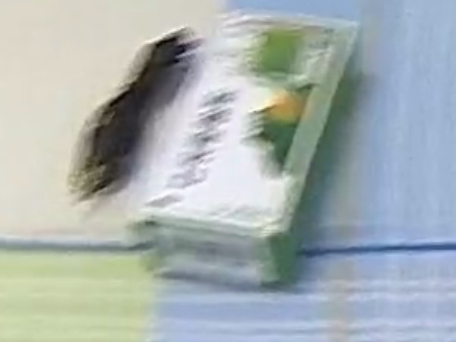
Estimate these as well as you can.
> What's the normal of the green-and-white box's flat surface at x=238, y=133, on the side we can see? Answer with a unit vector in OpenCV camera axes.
x=-0.14, y=-0.68, z=-0.72
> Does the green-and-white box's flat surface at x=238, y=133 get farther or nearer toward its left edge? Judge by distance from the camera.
Farther.
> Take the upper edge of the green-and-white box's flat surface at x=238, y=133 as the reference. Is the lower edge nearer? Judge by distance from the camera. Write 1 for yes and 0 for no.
1
